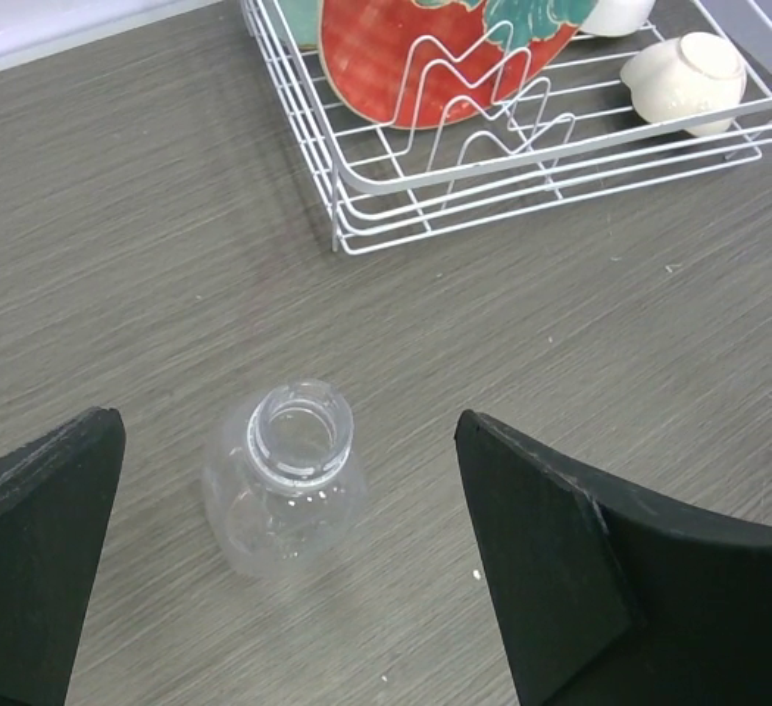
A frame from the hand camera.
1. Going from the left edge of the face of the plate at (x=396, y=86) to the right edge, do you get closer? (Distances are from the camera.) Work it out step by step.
Normal (right, down, forward): x=0.42, y=0.65, z=-0.64
Result: No.
